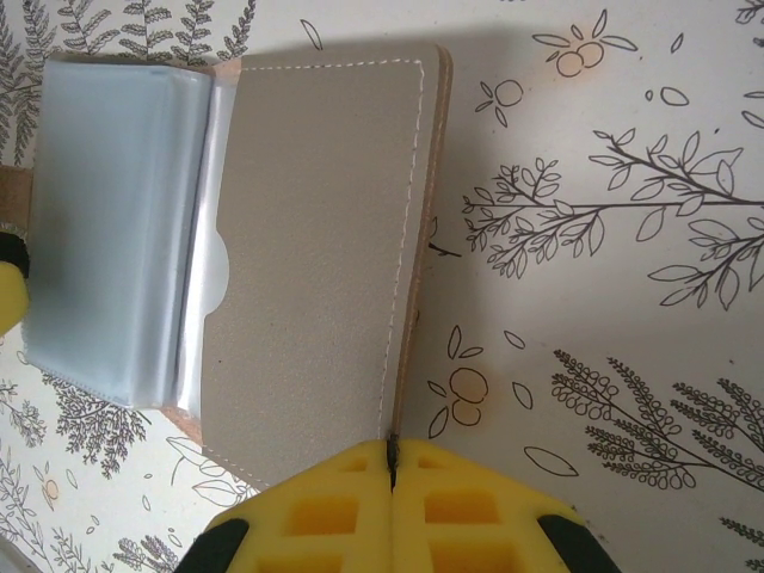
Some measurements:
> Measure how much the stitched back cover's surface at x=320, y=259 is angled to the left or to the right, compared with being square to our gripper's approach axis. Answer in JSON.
{"direction": "left", "degrees": 32}
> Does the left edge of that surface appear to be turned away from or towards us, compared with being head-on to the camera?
away
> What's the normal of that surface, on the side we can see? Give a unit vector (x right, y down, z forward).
(-0.51, 0.05, -0.86)
